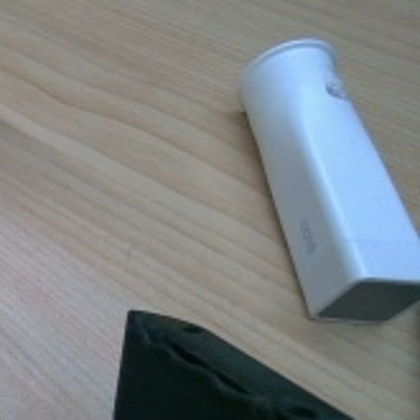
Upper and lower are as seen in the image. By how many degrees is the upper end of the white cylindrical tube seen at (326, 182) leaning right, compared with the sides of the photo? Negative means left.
-20
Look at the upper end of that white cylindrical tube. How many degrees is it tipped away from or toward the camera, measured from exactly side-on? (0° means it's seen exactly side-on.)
away by 37°
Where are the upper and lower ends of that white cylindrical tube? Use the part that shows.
(277, 45) and (377, 322)
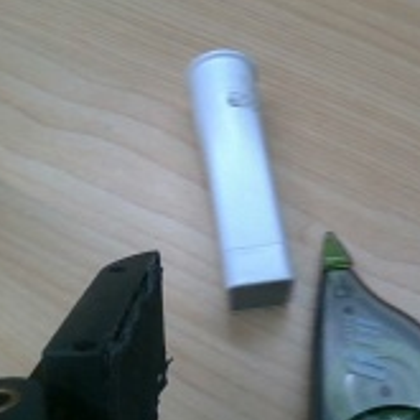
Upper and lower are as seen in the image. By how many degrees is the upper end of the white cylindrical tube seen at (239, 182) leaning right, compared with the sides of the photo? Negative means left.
-11
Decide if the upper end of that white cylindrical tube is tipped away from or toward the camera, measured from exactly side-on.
away
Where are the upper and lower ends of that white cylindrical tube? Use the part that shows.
(213, 51) and (264, 306)
